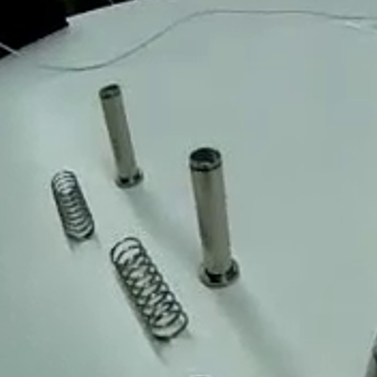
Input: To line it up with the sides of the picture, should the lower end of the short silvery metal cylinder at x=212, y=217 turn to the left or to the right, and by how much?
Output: Turn it left by 7 degrees
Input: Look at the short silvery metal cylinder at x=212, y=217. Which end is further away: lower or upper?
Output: Lower
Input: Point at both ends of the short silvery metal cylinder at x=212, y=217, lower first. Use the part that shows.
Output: x=221, y=286 and x=203, y=148
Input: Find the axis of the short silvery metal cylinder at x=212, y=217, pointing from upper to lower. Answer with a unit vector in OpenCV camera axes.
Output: x=0.13, y=0.82, z=0.55
